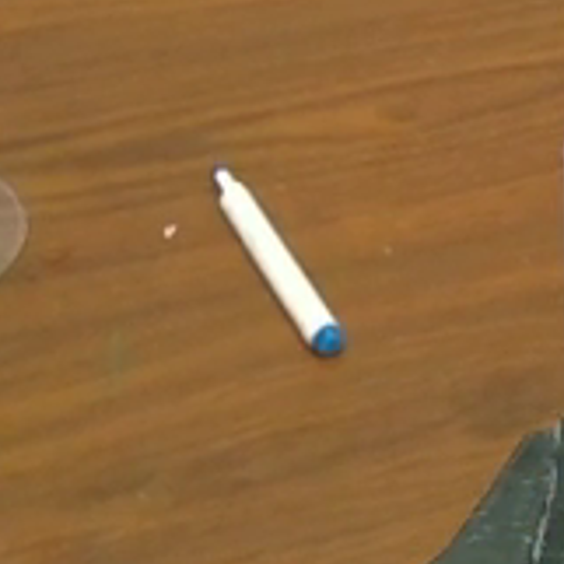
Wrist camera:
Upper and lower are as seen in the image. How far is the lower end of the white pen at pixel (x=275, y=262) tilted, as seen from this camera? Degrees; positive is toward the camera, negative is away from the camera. 39
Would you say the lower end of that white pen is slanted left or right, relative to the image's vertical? Right
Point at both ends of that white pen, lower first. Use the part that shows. (x=335, y=355) and (x=215, y=168)
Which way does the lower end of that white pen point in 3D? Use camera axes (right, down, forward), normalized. (0.41, 0.67, -0.61)
